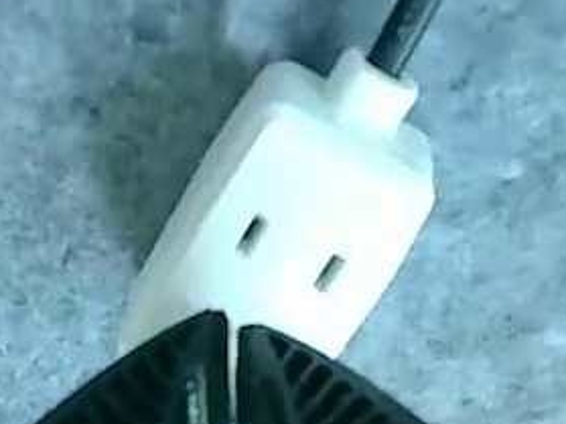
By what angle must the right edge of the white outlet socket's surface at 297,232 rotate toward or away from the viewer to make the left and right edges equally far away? Turn it 3 deg away from the viewer.
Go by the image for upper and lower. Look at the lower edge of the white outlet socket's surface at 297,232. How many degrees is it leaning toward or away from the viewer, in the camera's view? 28 deg away from the viewer.
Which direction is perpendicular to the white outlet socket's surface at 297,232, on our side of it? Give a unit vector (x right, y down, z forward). x=-0.06, y=0.44, z=-0.89
